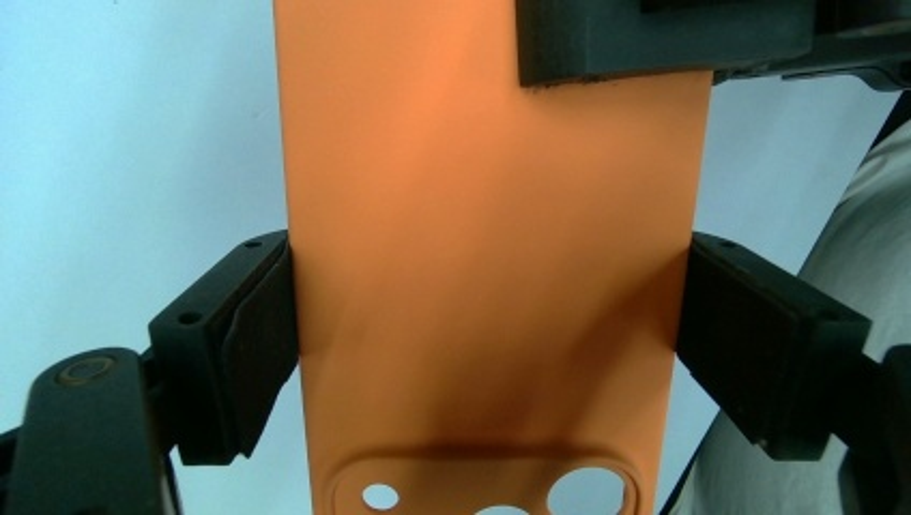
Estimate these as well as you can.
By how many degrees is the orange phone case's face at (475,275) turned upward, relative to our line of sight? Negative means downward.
-16
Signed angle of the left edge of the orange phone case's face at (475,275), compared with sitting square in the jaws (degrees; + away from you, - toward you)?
-1
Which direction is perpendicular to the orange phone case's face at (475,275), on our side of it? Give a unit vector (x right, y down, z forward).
(0.01, 0.24, -0.97)
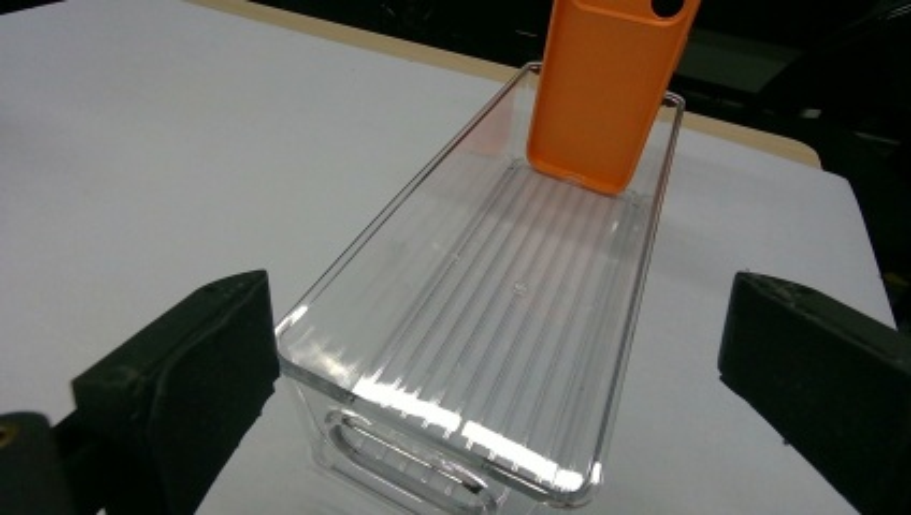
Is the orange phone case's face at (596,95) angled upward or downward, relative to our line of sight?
down
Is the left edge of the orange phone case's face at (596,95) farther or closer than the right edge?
farther
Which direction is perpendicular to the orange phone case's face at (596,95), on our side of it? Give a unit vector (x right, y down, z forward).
(-0.45, 0.58, -0.68)
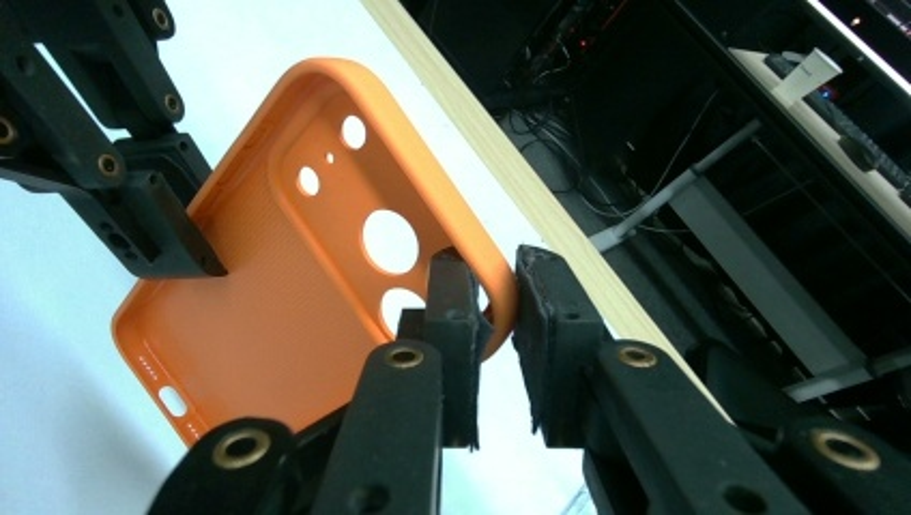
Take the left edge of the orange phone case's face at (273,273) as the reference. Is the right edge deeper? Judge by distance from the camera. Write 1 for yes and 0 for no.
0
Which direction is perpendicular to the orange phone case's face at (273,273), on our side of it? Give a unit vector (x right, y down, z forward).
(-0.34, 0.32, -0.89)
